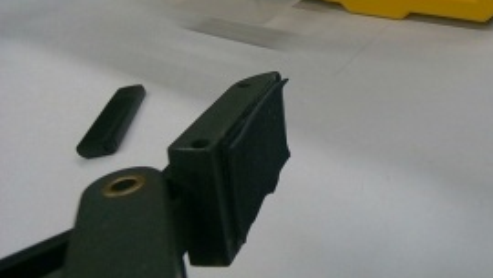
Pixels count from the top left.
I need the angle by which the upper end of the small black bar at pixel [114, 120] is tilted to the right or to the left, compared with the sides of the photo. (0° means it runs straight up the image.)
31° to the right.
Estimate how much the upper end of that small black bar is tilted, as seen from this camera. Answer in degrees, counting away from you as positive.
48
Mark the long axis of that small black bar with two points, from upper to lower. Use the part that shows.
[136, 83] and [91, 159]
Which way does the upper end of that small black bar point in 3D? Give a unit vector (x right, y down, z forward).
[0.08, -0.64, 0.76]
